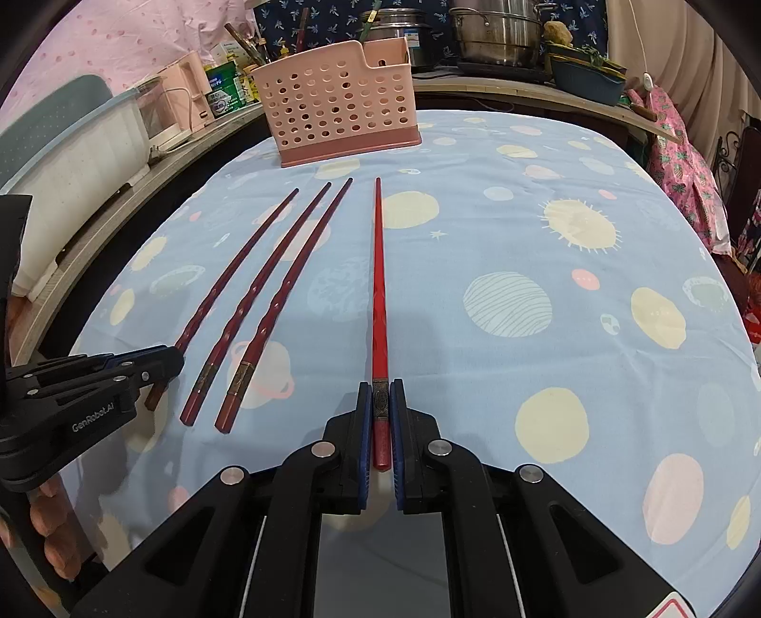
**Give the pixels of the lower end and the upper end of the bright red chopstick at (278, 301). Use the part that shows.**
(221, 432) and (351, 178)

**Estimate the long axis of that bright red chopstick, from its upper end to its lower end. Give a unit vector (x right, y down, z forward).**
(-0.21, 0.78, -0.59)

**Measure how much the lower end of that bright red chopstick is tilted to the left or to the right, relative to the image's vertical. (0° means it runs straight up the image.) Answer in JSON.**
{"direction": "left", "degrees": 27}

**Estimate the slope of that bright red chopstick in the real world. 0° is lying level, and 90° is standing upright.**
0°

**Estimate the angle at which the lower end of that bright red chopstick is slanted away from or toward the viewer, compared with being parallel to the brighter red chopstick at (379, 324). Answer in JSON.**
{"direction": "away", "degrees": 10}

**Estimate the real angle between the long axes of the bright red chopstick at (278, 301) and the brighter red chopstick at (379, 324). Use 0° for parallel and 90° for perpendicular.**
14°

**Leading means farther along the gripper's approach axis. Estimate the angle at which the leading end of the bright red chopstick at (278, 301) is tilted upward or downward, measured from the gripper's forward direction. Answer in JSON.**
{"direction": "up", "degrees": 40}

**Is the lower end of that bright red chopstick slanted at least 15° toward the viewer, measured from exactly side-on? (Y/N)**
Y

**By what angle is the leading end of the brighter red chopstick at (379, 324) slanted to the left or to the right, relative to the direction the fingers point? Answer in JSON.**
{"direction": "left", "degrees": 1}

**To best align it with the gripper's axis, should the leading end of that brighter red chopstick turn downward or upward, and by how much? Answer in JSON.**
{"turn": "down", "degrees": 36}

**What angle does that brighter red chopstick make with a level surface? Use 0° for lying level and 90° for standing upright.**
2°

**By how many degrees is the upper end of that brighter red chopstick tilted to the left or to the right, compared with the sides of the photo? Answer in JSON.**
{"direction": "left", "degrees": 1}

